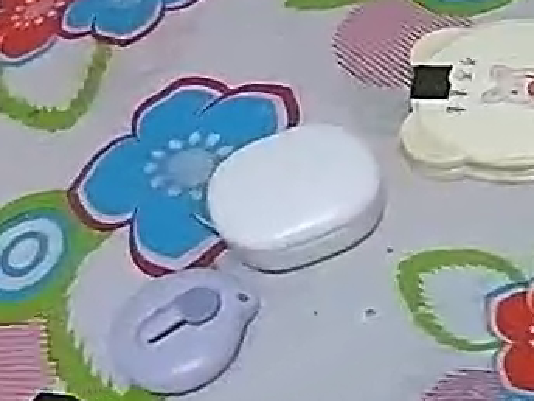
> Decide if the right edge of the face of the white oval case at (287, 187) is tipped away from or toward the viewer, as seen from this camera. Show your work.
Normal (right, down, forward): (-0.22, -0.64, -0.73)
Result: toward the viewer
